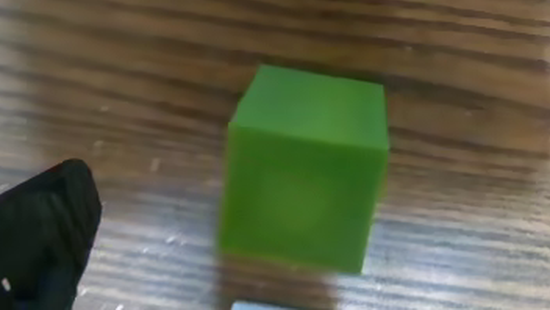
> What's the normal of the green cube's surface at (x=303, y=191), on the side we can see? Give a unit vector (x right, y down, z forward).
[-0.14, 0.50, -0.85]
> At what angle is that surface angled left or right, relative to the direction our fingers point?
left by 1 degree
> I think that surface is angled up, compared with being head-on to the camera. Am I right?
nope
